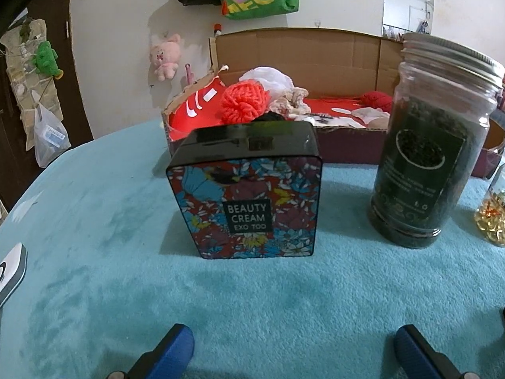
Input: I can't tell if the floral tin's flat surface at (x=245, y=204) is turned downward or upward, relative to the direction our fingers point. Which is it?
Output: Down.
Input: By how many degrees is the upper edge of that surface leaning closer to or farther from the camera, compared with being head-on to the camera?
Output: Closer by 39 degrees.
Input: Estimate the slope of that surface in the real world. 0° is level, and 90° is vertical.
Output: 89 degrees.
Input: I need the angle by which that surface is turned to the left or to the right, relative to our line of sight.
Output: Left by 7 degrees.
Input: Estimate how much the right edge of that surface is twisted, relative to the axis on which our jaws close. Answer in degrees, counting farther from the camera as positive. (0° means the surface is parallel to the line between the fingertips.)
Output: 3
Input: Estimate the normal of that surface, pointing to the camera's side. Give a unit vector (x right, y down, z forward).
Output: (-0.08, 0.57, -0.82)
